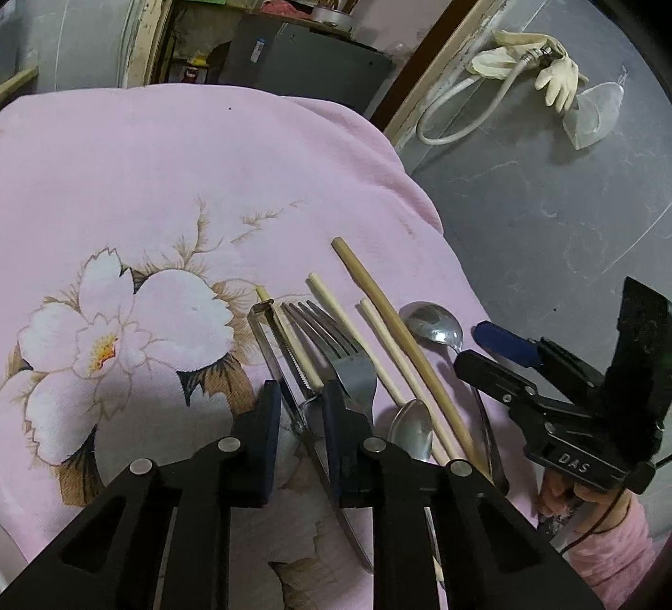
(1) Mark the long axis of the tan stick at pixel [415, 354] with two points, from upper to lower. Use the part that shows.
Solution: [334, 239] and [484, 475]
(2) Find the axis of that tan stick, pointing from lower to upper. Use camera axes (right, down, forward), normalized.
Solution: x=-0.53, y=-0.80, z=0.28
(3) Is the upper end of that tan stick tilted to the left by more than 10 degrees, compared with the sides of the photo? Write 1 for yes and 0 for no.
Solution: 1
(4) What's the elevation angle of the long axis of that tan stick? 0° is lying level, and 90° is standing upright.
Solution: 4 degrees
